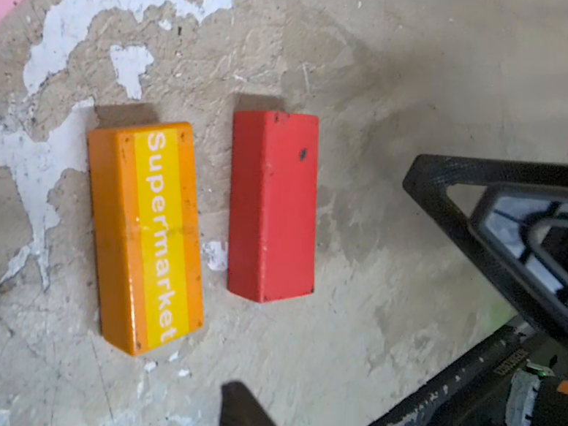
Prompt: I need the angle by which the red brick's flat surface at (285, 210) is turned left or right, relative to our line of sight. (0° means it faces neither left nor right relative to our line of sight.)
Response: Right by 53°

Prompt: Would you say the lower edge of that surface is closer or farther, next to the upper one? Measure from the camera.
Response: Farther

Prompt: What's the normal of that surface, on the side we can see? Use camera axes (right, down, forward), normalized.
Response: (0.79, 0.10, -0.61)

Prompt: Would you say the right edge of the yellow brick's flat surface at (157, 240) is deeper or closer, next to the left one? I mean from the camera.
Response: Deeper

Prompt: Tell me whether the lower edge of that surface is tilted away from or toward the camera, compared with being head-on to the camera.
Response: Away from the camera

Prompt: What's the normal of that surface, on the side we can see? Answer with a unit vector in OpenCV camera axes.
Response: (0.79, 0.10, -0.60)

